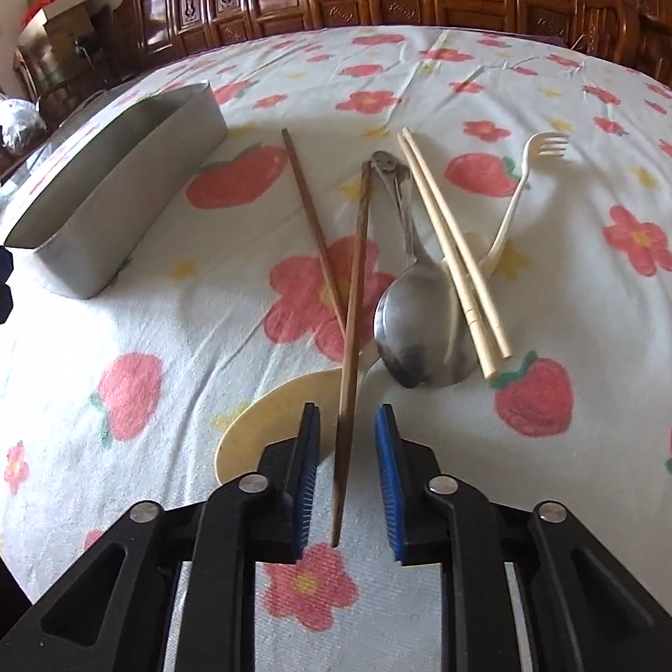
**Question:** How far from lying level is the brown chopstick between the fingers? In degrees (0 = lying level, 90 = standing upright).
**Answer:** 4°

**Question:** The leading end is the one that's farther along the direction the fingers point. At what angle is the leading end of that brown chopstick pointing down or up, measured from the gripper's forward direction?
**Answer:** 41° up

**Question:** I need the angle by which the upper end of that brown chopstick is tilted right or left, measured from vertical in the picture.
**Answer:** 5° right

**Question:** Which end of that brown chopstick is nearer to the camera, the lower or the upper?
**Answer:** lower

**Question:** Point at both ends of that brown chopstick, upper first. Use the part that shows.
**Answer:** (367, 161) and (334, 547)

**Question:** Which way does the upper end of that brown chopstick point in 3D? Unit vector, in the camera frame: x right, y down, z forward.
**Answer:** x=0.10, y=-0.84, z=0.54

